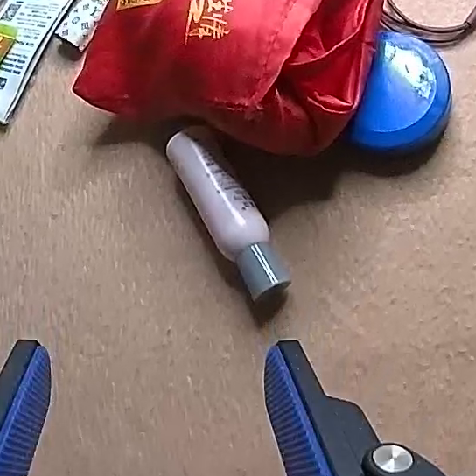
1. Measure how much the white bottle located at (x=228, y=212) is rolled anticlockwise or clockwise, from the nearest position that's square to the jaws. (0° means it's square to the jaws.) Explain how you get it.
Ends: upper (x=179, y=132); lower (x=275, y=293)
Axis, lower to upper (right, down, forward): [-0.49, -0.83, 0.28]
Fingers: [-0.15, -0.30, 0.94]
Result: anticlockwise by 33 degrees
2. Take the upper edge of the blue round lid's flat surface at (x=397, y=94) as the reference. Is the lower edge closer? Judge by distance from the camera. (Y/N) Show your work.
Normal (right, down, forward): [-0.32, -0.19, -0.93]
Result: Y
